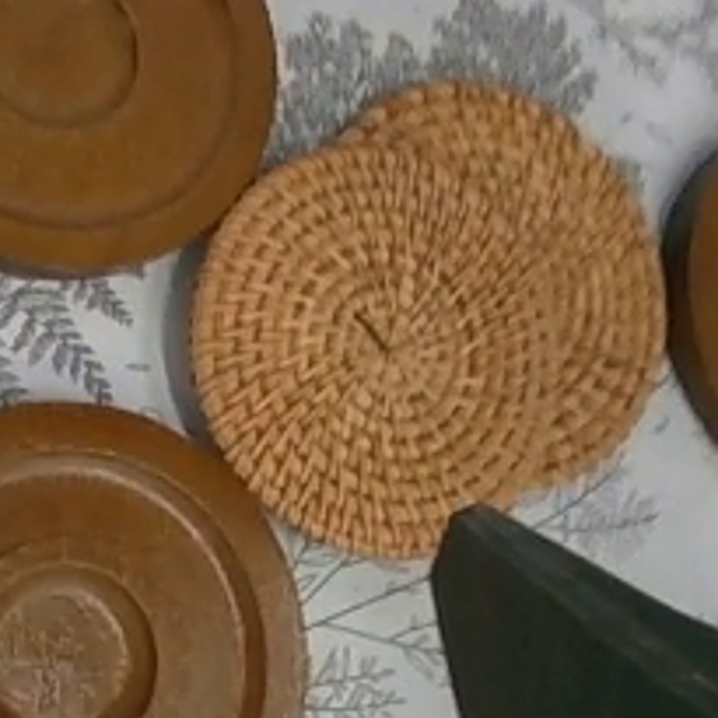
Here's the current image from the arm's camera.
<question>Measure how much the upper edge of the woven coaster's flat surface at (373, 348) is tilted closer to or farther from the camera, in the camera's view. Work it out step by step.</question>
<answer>Normal (right, down, forward): (0.48, -0.18, -0.86)
Result: 12 degrees farther from the camera</answer>
